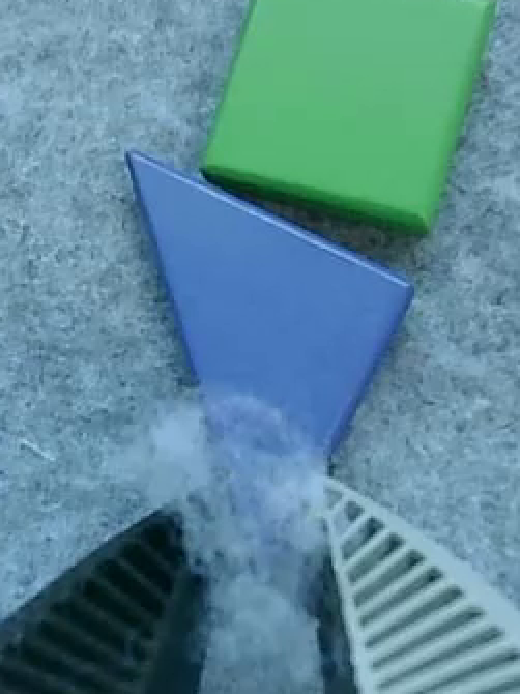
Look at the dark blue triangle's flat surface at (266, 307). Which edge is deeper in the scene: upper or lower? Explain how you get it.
Normal (right, down, forward): (-0.13, -0.14, -0.98)
Result: upper

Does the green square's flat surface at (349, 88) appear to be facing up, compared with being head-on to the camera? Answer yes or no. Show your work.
Normal (right, down, forward): (-0.12, -0.15, -0.98)
Result: yes

